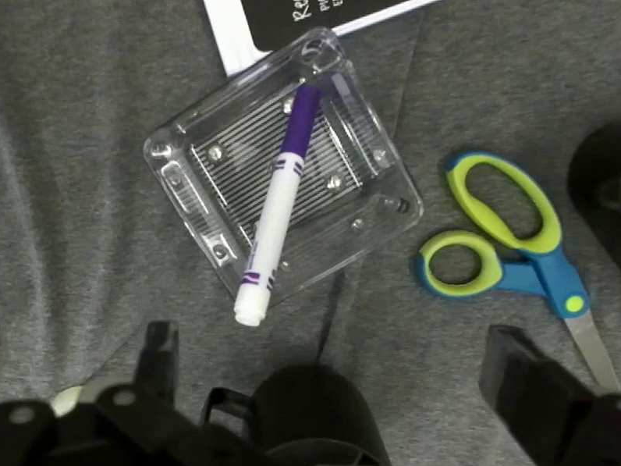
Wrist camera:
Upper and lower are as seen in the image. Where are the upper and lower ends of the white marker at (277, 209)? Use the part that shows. (312, 86) and (244, 325)
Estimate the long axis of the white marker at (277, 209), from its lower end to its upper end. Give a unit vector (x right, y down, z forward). x=0.21, y=-0.86, z=0.46
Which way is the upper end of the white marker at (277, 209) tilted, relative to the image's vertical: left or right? right
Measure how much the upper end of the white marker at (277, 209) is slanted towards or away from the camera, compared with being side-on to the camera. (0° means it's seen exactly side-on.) 31 deg away
